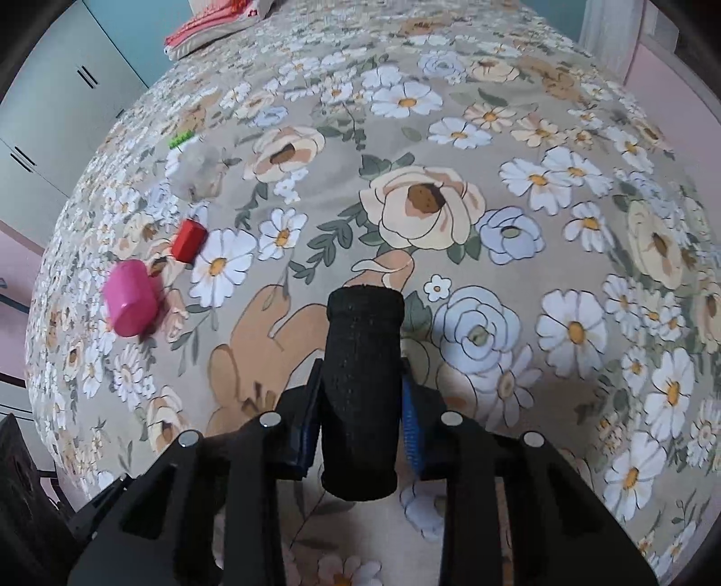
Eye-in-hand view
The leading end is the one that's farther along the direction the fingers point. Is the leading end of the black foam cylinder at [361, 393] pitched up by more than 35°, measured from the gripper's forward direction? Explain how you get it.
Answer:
Ends: upper [360, 285]; lower [362, 500]
Axis, lower to upper (right, down, forward): [-0.01, -0.95, 0.32]
Fingers: [0.01, -0.23, 0.97]
Result: yep
